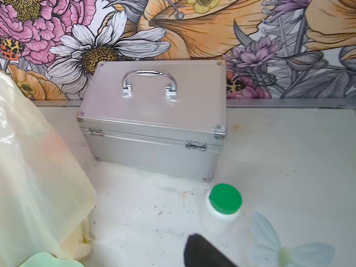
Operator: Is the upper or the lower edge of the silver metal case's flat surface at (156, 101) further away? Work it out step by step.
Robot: Normal (right, down, forward): (0.05, -0.55, -0.84)
Result: Upper.
